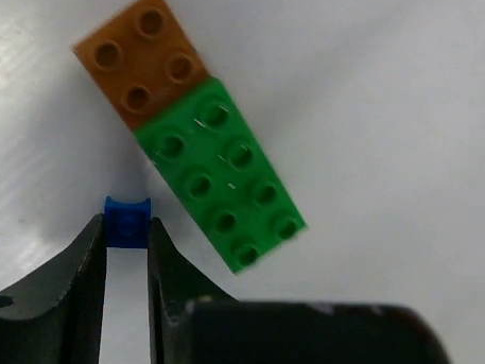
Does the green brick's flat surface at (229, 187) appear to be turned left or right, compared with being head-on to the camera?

Right.

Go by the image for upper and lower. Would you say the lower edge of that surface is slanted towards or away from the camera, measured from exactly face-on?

Away.

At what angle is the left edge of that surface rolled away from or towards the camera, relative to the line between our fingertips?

8 deg towards.

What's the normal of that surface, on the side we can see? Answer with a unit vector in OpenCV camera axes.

[0.35, 0.33, -0.88]

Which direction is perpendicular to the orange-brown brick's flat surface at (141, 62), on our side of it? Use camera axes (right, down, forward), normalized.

[0.27, 0.26, -0.93]

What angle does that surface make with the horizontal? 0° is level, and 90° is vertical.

8 deg.

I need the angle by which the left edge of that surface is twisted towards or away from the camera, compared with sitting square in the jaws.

4 deg towards.

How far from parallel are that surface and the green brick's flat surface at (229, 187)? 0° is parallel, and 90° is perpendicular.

6 deg.

